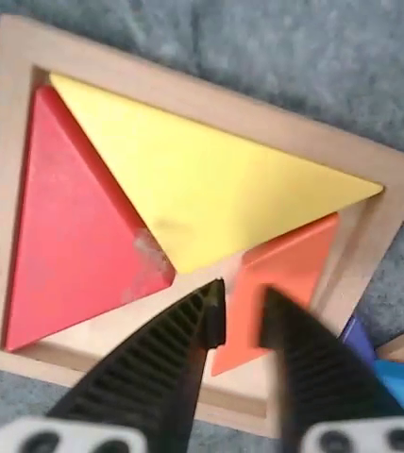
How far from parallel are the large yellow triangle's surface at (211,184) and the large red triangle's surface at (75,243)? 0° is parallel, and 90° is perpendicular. 3°
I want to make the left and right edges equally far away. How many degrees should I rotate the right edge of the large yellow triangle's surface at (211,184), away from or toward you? Turn it away from me by 6°
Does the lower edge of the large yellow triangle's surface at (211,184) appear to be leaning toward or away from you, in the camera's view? Away
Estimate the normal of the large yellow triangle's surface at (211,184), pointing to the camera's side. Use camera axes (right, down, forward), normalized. x=-0.12, y=0.44, z=-0.89
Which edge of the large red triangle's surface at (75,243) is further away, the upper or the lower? Lower
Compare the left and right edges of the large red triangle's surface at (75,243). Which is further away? Left
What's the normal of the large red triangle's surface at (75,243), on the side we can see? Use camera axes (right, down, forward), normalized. x=-0.18, y=0.43, z=-0.89
